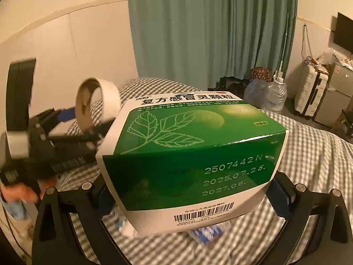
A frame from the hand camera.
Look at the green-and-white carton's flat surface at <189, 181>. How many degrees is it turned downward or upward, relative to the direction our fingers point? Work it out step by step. Normal (right, down, forward): (0.11, 0.47, -0.88)
Fingers: (0.11, -0.39, 0.92)
Result: down by 6°
